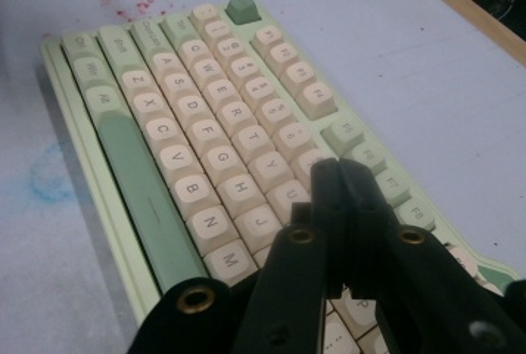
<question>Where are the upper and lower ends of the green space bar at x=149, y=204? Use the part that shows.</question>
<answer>x=113, y=115 and x=184, y=288</answer>
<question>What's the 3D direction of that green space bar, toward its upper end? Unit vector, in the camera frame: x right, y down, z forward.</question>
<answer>x=-0.46, y=-0.76, z=0.46</answer>
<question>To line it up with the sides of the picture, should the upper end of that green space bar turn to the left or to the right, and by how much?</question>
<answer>Turn it 22° to the right</answer>
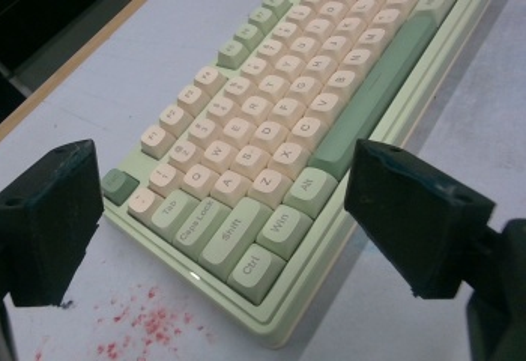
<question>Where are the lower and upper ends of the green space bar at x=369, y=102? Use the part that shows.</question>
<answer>x=320, y=172 and x=429, y=16</answer>
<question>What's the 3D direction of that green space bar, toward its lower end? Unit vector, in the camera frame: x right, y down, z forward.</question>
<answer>x=-0.56, y=0.75, z=-0.36</answer>
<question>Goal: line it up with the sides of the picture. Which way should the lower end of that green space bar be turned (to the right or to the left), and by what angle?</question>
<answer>Turn it 35° to the right</answer>
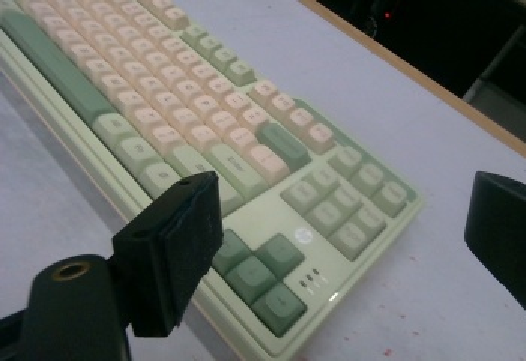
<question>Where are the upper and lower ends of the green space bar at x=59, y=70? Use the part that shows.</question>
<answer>x=4, y=10 and x=101, y=119</answer>
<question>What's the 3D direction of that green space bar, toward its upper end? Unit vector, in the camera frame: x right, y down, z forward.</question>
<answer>x=-0.65, y=-0.65, z=0.39</answer>
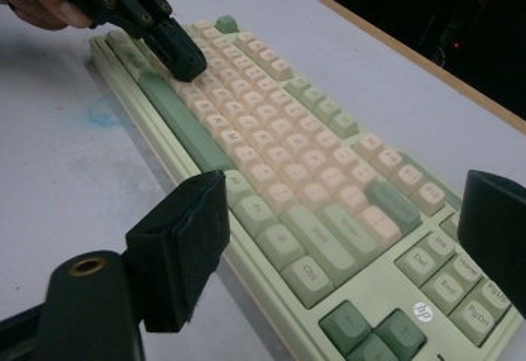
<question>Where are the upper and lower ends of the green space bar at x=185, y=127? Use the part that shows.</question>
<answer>x=144, y=72 and x=222, y=176</answer>
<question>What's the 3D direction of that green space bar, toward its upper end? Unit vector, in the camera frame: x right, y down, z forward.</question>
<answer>x=-0.54, y=-0.65, z=0.54</answer>
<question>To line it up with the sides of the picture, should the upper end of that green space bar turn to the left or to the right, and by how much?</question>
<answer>Turn it 37° to the right</answer>
